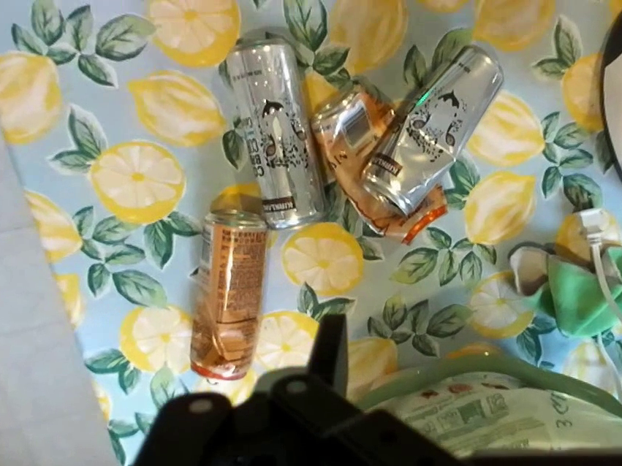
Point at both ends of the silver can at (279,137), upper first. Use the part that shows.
(255,41) and (302,225)
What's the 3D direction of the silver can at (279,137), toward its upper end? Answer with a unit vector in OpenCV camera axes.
x=-0.24, y=-0.96, z=-0.16
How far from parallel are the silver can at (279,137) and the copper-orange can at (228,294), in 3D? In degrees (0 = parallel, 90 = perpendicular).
23°
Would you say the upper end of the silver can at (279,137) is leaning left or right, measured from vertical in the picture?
left
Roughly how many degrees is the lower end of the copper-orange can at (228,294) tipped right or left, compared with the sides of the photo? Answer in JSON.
{"direction": "left", "degrees": 6}
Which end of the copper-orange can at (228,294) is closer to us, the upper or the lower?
the upper end
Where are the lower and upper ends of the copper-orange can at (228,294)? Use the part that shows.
(219,379) and (237,210)
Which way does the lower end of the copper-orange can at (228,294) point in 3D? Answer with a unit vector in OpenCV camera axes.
x=-0.14, y=0.95, z=0.27
